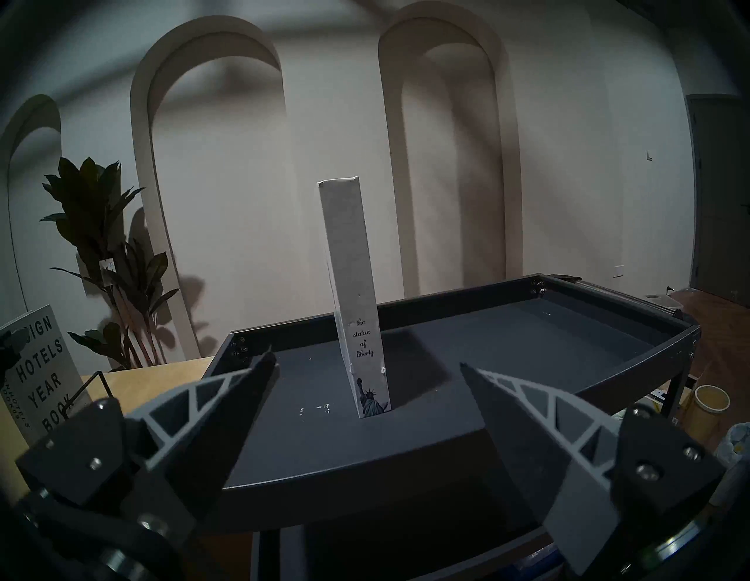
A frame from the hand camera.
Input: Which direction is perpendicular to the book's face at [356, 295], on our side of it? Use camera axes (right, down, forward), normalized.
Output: [0.22, 0.25, -0.94]
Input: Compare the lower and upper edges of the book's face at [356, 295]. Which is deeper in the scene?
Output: Lower
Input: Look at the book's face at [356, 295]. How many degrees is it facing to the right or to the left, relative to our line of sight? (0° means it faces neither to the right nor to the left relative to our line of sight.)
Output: Right by 9 degrees
